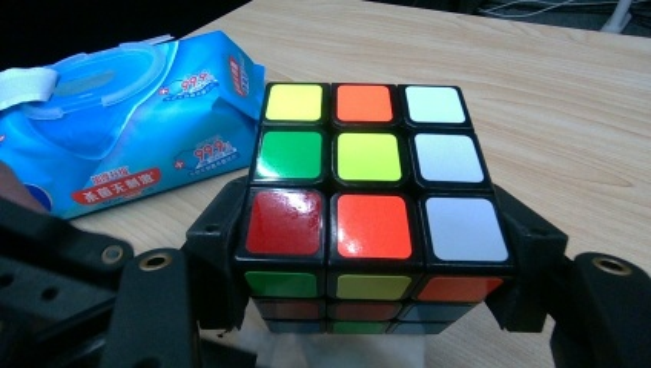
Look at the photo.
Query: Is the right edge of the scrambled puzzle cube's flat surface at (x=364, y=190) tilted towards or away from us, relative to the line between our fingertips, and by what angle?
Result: 0 degrees.
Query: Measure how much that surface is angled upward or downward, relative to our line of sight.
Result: Up by 33 degrees.
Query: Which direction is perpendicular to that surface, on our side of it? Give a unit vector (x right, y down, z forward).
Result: [0.01, -0.56, -0.83]
